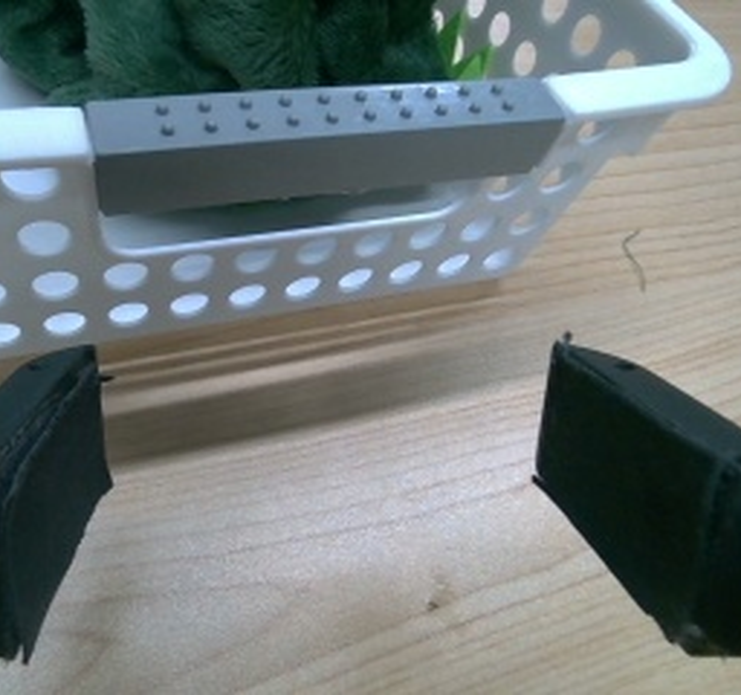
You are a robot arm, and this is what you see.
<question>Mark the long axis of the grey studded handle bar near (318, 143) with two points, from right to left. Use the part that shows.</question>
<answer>(562, 122) and (93, 164)</answer>
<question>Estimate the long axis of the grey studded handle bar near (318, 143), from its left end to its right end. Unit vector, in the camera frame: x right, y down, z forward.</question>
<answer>[0.89, -0.17, 0.43]</answer>
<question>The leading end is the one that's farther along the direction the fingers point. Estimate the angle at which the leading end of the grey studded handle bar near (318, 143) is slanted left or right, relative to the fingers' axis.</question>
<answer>72° right</answer>
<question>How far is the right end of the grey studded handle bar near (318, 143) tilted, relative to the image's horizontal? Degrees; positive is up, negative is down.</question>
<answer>5</answer>
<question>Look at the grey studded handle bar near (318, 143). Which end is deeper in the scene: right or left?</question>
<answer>right</answer>
